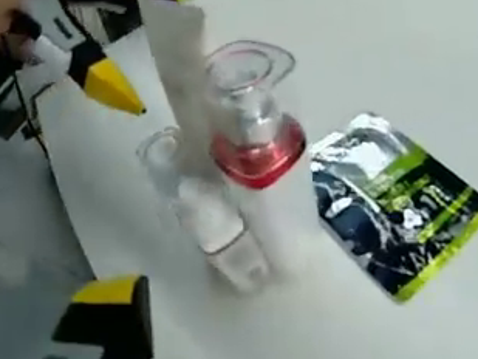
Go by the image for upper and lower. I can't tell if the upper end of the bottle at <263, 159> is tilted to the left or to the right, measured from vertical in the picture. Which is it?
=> Left.
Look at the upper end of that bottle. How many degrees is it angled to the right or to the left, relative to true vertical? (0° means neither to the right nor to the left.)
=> Right by 3°.
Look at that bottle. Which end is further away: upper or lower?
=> Lower.
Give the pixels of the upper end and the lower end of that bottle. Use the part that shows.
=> <237, 41> and <295, 274>
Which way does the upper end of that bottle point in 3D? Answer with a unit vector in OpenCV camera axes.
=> [-0.24, -0.70, -0.67]
